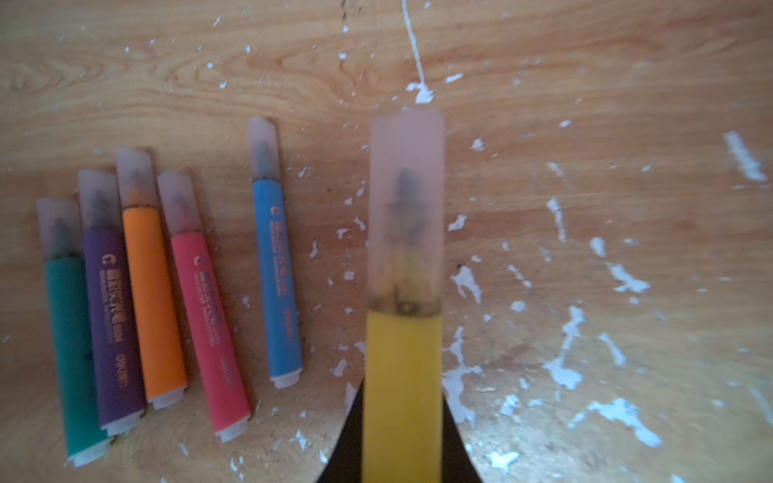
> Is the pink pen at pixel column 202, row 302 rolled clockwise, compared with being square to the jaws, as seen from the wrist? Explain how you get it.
Ends: upper column 170, row 172; lower column 236, row 436
Axis, lower to upper (right, down, forward): x=-0.40, y=-0.90, z=0.20
Fingers: x=0.01, y=-0.48, z=0.88
Result: no
